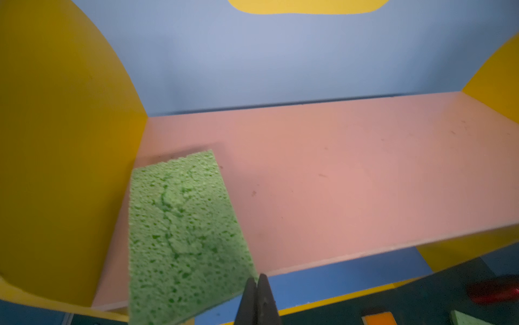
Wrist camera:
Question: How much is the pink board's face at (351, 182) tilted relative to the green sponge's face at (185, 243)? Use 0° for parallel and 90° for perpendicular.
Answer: 1 deg

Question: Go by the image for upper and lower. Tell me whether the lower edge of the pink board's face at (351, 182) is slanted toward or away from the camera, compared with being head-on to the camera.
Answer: toward the camera

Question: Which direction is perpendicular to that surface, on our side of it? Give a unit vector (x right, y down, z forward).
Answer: (0.05, -0.69, -0.72)

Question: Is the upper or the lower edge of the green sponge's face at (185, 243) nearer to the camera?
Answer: the lower edge

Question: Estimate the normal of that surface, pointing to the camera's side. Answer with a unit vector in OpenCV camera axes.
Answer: (0.07, -0.69, -0.72)

